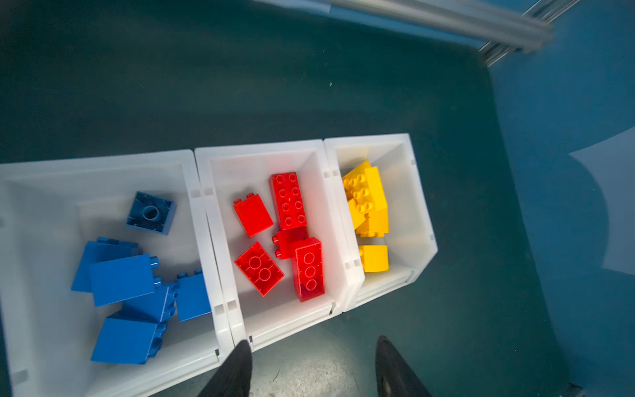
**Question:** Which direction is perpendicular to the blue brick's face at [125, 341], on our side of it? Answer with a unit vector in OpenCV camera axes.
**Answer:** [0.34, -0.22, -0.91]

